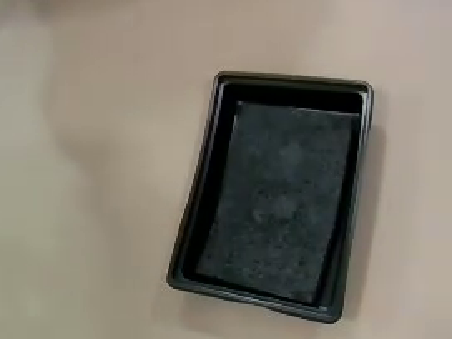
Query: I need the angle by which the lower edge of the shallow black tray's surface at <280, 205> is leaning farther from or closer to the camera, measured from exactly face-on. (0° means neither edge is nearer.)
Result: 24 deg closer
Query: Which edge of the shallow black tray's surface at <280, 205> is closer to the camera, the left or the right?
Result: right
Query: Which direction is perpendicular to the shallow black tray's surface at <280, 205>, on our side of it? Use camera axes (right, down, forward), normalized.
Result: (-0.29, -0.44, -0.85)
